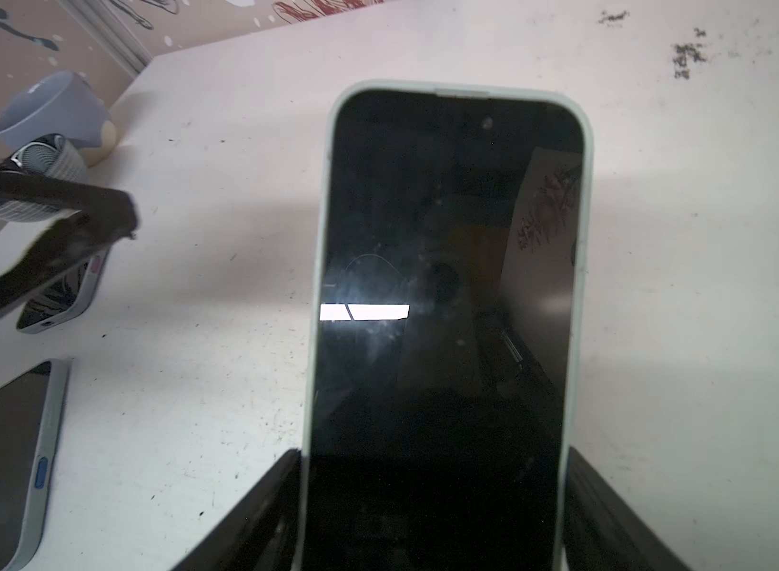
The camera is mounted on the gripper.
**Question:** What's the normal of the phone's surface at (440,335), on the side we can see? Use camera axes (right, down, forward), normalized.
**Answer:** x=-0.15, y=0.02, z=-0.99

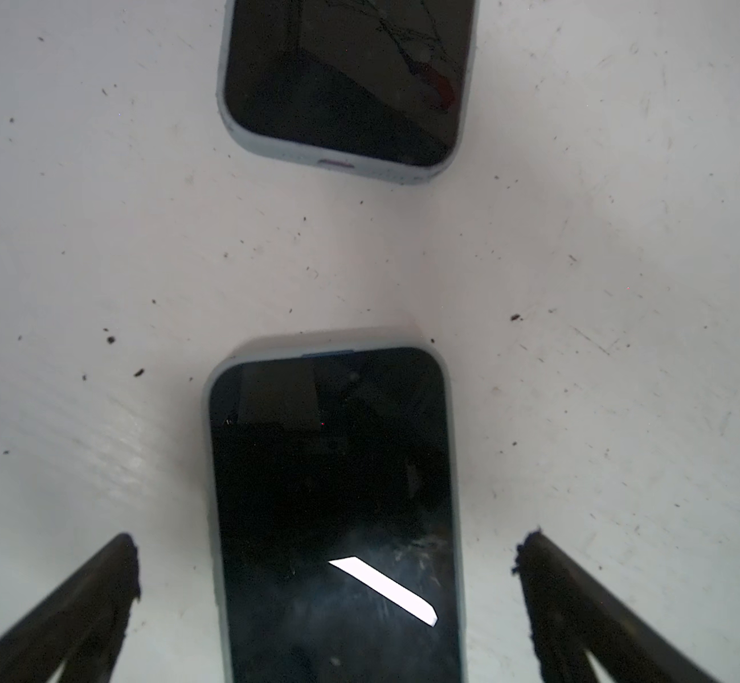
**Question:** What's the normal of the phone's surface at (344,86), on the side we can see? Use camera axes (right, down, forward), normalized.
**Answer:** x=0.25, y=0.05, z=-0.97

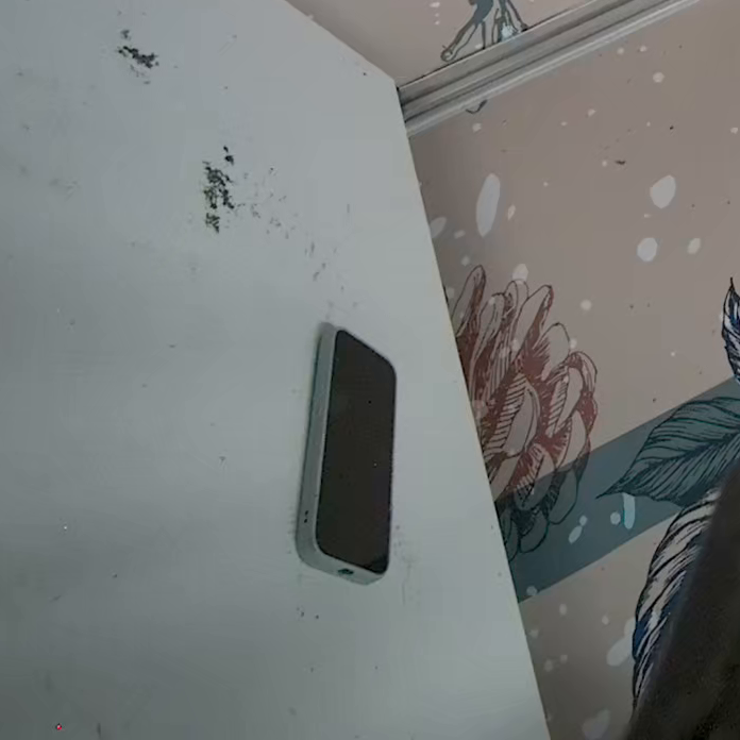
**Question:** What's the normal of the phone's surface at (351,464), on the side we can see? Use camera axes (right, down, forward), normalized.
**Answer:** x=0.80, y=-0.35, z=-0.49

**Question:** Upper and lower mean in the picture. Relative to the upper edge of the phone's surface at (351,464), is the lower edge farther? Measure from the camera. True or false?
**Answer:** false

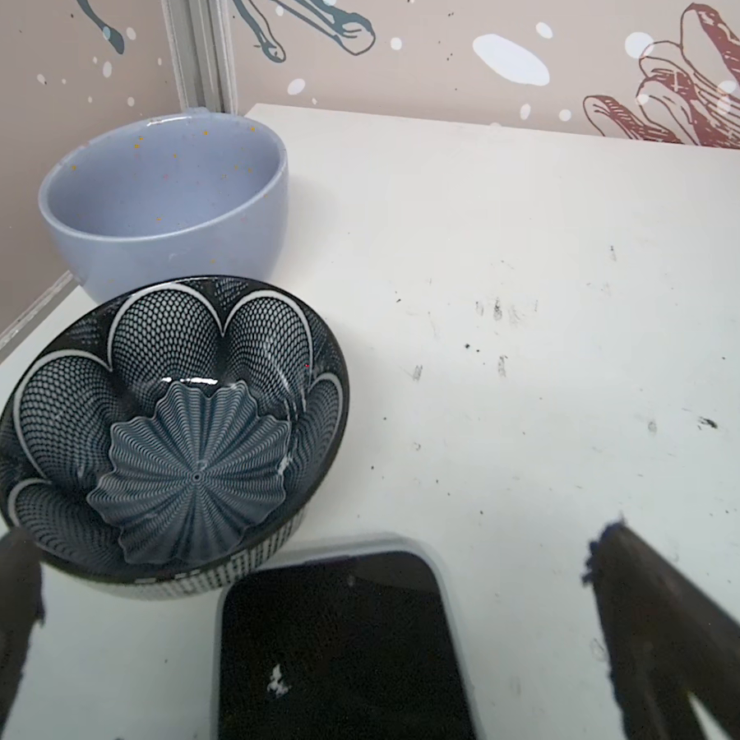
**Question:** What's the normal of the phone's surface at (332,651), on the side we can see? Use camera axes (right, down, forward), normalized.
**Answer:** x=0.03, y=-0.66, z=-0.75

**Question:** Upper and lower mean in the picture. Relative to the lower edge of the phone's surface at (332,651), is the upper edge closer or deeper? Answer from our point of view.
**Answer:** deeper

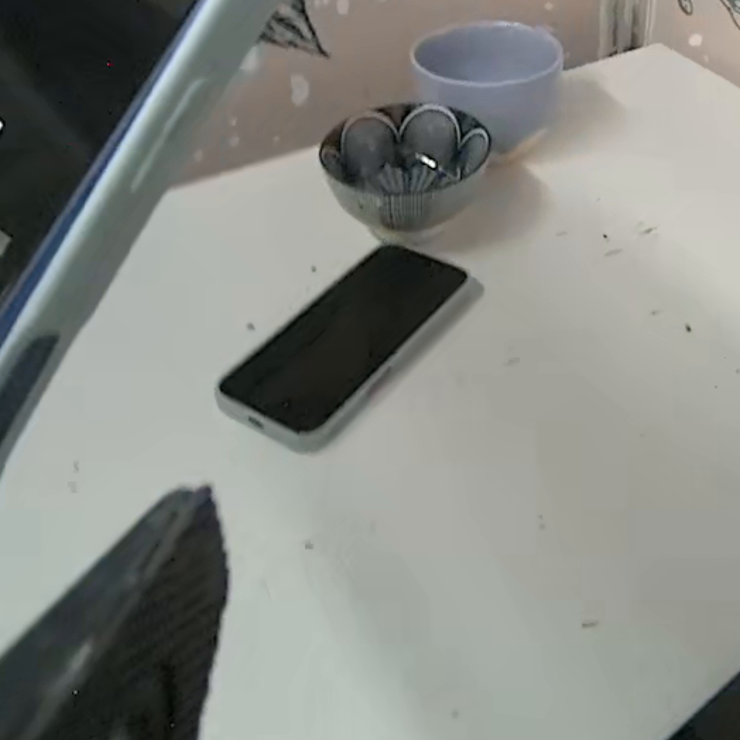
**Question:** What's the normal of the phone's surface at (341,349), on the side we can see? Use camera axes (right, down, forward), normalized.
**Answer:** x=-0.07, y=-0.75, z=-0.66

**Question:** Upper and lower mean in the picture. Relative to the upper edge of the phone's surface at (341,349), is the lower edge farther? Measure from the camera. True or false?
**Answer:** false

